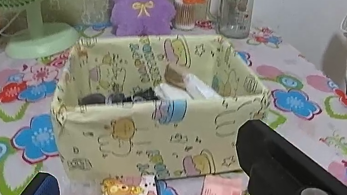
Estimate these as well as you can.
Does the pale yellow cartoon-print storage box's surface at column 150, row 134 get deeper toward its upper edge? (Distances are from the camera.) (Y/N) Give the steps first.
Normal (right, down, forward): [0.18, 0.54, -0.82]
Result: N

